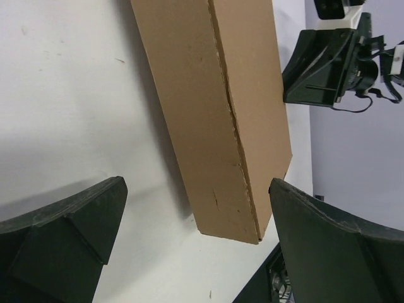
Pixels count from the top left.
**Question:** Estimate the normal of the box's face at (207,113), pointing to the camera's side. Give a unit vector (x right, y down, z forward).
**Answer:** [-0.45, 0.40, -0.80]

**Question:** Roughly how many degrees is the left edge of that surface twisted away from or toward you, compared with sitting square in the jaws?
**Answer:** away by 25°

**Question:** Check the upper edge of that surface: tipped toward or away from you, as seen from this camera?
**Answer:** toward

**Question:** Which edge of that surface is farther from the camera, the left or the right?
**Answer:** left

